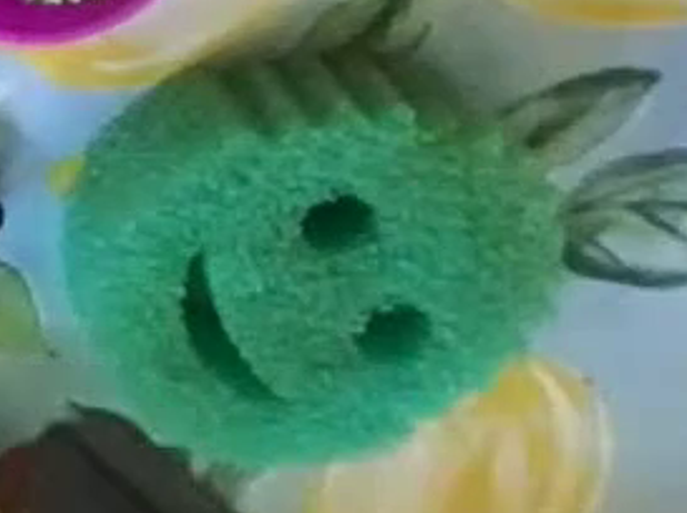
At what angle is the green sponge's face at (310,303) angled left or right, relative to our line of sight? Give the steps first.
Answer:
Normal (right, down, forward): (0.33, 0.48, -0.82)
Result: 21° right
